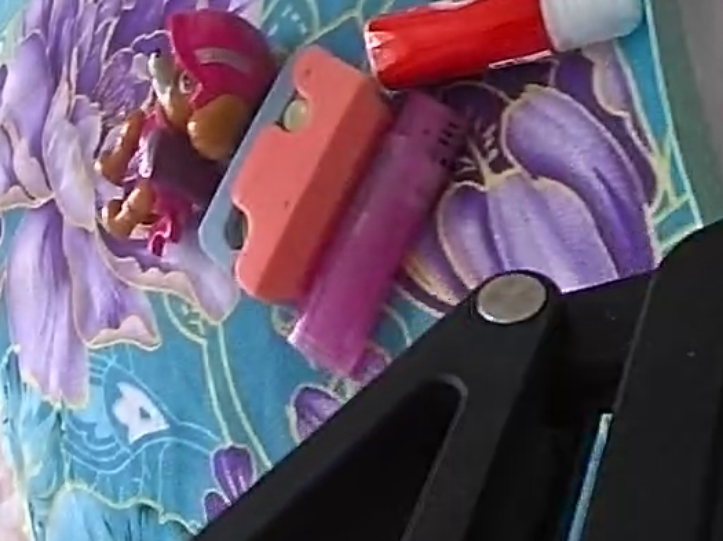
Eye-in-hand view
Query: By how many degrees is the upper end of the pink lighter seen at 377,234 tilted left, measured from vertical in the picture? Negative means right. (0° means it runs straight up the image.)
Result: -25
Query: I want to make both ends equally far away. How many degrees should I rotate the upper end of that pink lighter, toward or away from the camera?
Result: Turn it 3 deg away from the camera.
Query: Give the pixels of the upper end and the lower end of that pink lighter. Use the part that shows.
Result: 444,102 and 318,367
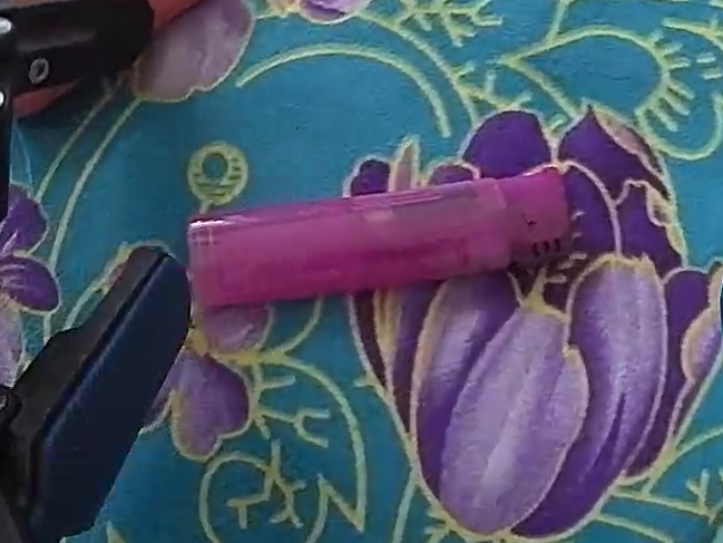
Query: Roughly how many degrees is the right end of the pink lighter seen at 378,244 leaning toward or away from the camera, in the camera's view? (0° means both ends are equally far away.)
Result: 2 deg toward the camera.
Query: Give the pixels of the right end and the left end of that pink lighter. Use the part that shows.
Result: 568,210 and 188,270
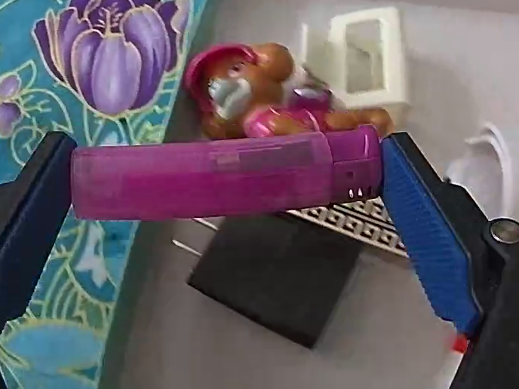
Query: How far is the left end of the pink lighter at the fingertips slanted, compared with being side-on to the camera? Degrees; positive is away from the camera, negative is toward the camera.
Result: -2
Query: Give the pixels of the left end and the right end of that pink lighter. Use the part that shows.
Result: 71,184 and 382,160
